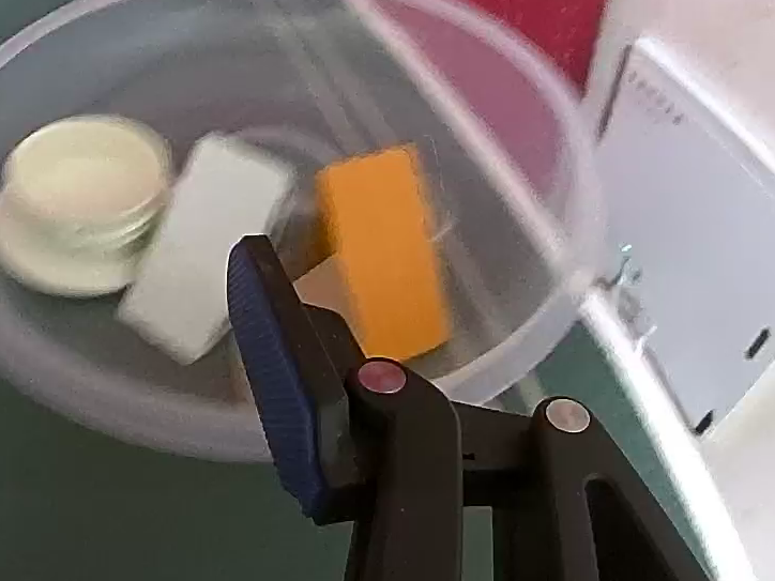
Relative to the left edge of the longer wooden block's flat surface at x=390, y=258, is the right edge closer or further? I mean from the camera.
further

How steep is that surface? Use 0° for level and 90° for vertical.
43 deg

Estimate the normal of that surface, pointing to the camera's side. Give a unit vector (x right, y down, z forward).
x=0.45, y=0.06, z=-0.89

